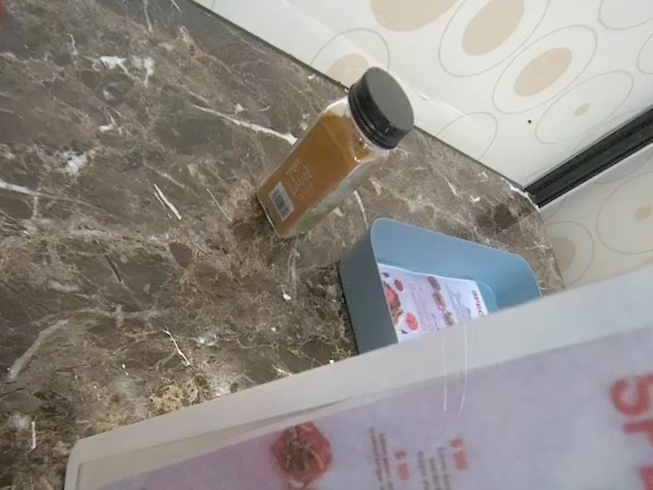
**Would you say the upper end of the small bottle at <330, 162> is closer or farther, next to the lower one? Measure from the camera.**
Closer.

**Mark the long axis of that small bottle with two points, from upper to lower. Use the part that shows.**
<402, 88> and <270, 225>

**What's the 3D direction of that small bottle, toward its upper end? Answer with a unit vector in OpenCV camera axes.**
(0.68, -0.51, -0.53)

